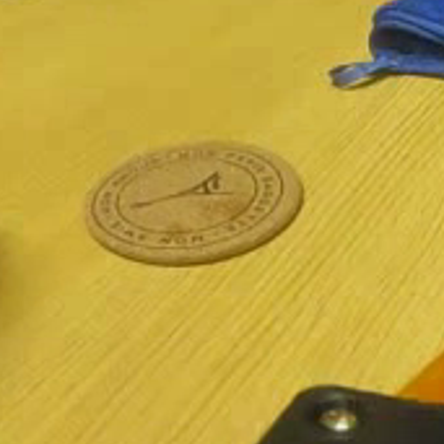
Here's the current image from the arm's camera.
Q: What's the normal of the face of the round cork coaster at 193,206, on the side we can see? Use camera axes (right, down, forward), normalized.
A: x=-0.26, y=-0.78, z=-0.57
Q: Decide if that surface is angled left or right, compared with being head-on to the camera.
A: Left
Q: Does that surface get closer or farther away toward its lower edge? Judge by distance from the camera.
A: Closer
